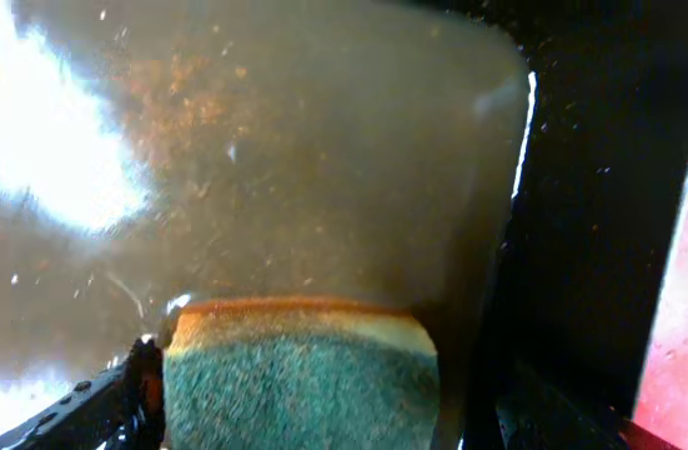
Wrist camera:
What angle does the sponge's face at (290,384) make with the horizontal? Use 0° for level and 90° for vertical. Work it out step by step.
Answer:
Normal (right, down, forward): [0.18, 0.00, -0.98]
Up: [0.17, 0.09, -0.98]
Result: 5°
